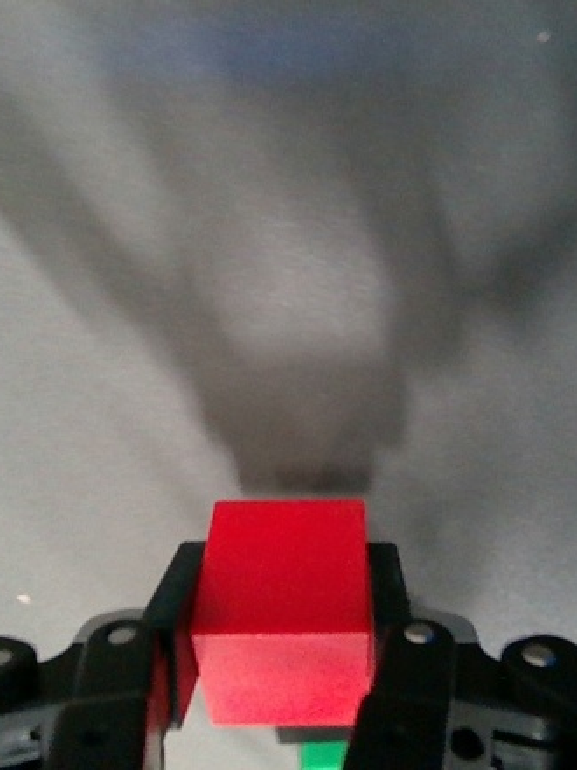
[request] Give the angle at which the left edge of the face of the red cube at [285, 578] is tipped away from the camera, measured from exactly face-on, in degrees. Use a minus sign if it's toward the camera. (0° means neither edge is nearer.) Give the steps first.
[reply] Normal (right, down, forward): x=-0.04, y=-0.76, z=-0.65
Result: 3
